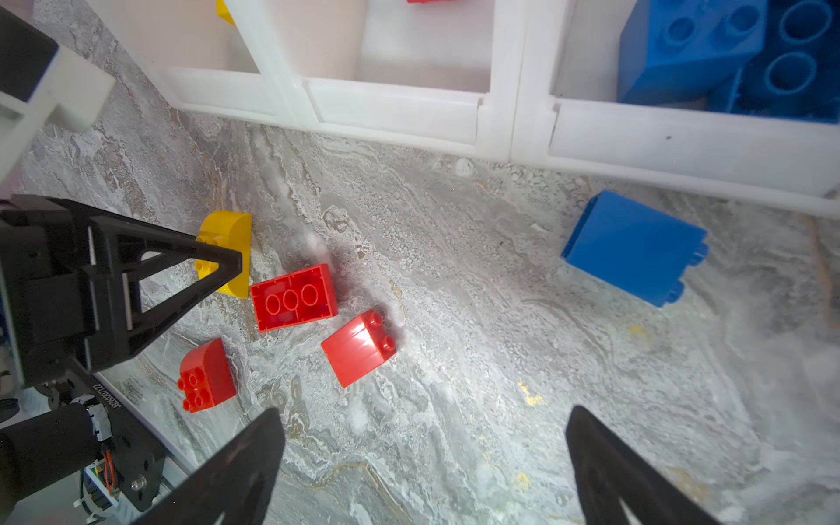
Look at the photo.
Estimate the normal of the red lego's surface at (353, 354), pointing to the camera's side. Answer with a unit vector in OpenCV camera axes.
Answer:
(-0.35, 0.09, -0.93)
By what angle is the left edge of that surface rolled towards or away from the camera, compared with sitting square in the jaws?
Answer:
Away by 21 degrees.
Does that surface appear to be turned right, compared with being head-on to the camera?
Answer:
No.
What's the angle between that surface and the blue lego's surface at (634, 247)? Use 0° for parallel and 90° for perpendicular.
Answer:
1 degree.
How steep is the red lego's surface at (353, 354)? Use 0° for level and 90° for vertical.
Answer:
1 degree.
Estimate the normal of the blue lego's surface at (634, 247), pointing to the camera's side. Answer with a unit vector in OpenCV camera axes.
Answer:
(-0.35, 0.07, -0.93)
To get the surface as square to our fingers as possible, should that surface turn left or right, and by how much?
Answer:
Turn it right by 23 degrees.
